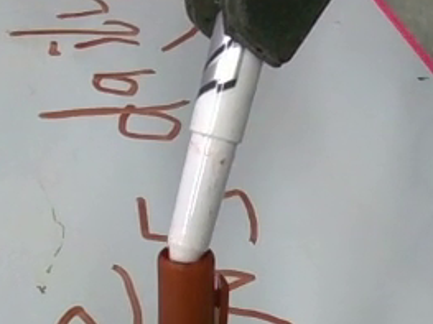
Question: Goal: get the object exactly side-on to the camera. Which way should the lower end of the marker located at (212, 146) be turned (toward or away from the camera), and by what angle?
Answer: Turn it 5° toward the camera.

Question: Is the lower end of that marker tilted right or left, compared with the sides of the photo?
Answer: Left.

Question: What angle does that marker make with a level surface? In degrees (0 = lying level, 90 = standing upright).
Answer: 31°.

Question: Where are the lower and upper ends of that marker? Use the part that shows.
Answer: (181, 263) and (244, 22)

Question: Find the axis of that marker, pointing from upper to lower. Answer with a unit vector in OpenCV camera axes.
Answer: (-0.26, 0.96, 0.10)

